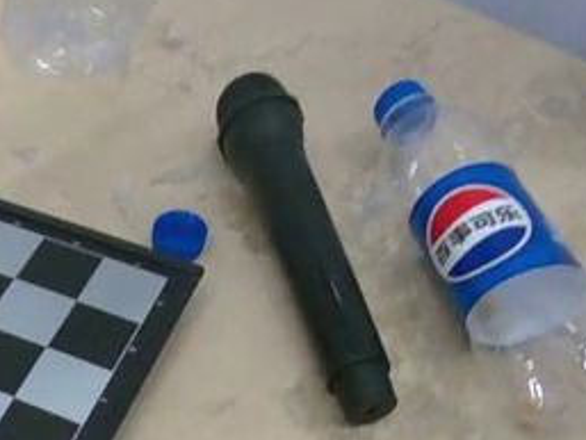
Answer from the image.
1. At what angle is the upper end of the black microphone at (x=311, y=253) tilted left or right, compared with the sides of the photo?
left by 22 deg
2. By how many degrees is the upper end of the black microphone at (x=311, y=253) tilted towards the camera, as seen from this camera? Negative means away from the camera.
-40
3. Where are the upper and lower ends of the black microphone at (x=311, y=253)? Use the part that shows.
(x=239, y=78) and (x=379, y=419)
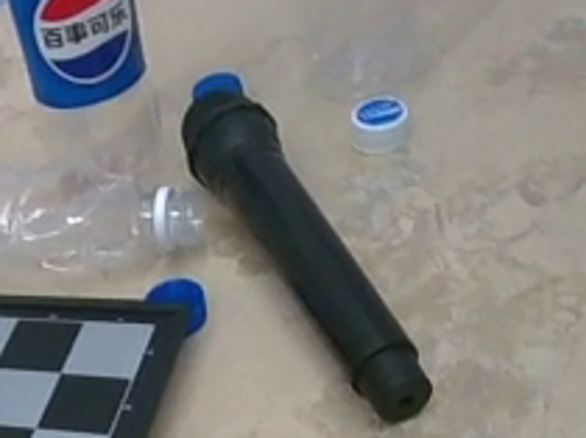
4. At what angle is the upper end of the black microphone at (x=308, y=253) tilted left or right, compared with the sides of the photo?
left by 35 deg
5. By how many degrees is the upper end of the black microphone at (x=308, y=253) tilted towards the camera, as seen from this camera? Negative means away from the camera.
-46
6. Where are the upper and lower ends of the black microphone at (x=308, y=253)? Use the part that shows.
(x=192, y=89) and (x=419, y=413)
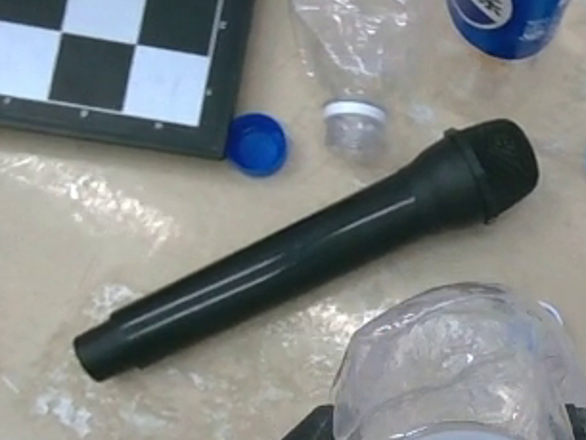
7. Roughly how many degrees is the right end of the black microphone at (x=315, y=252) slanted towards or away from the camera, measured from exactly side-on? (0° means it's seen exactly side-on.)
towards by 4 deg
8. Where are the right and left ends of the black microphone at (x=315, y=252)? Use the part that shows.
(x=532, y=147) and (x=81, y=365)
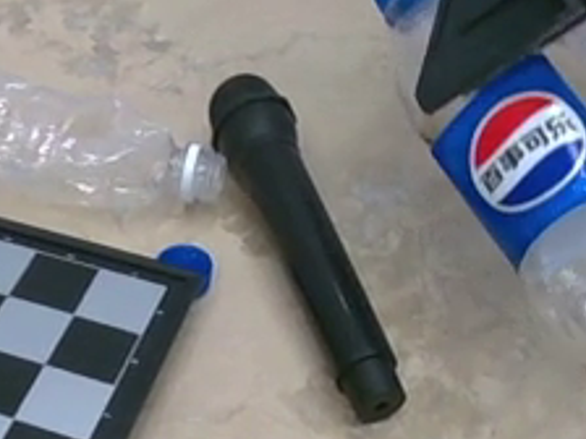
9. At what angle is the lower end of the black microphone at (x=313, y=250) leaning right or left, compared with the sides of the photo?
right by 25 deg
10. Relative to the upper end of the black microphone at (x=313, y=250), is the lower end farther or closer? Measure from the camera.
closer
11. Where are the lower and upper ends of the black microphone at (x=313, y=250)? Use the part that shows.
(x=388, y=416) and (x=233, y=76)
